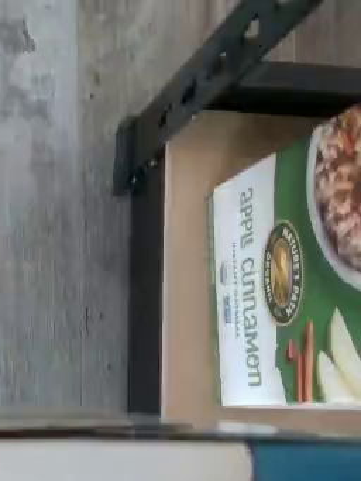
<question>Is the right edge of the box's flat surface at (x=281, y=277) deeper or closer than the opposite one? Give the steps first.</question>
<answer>Normal (right, down, forward): x=-0.93, y=-0.01, z=-0.38
Result: closer</answer>
